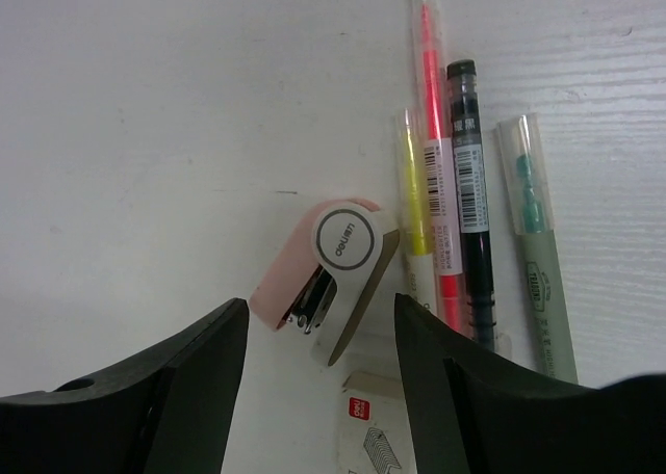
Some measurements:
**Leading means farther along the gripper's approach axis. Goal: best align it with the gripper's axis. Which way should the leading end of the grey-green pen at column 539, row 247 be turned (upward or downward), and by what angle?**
Turn it downward by 42°.

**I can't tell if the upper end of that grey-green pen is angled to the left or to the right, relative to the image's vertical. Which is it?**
To the left.

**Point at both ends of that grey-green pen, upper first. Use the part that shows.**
column 514, row 117 and column 563, row 383

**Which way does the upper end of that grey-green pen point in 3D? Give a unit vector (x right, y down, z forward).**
[-0.20, -0.98, 0.01]

